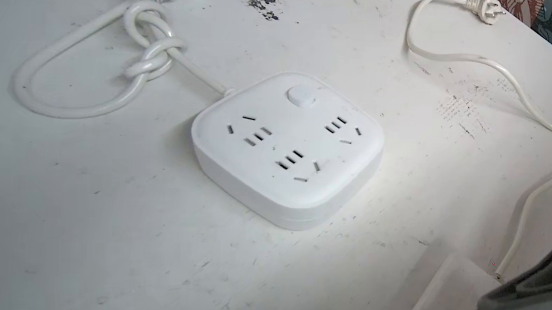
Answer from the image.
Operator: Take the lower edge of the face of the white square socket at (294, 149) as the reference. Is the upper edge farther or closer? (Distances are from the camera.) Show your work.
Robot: Normal (right, down, forward): [-0.04, -0.61, -0.79]
Result: farther
